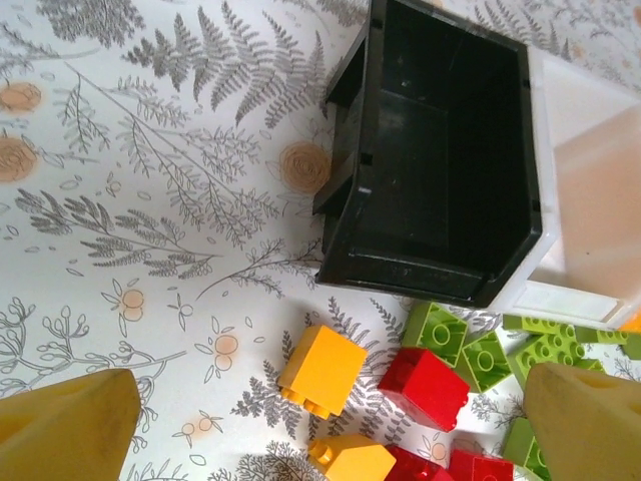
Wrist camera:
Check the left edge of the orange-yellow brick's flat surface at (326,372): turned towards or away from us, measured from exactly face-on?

towards us

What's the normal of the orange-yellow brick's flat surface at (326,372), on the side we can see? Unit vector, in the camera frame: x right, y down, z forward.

[0.31, -0.26, -0.92]

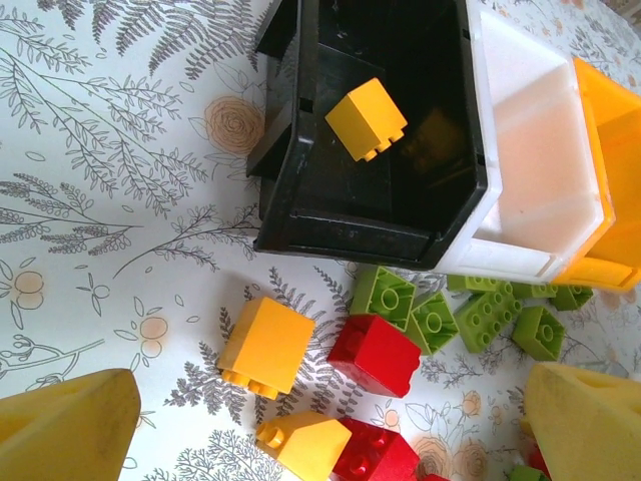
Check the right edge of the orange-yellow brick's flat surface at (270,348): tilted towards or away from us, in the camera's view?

away from us

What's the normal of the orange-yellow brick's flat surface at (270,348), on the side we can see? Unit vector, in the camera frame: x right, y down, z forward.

[0.45, -0.23, -0.86]

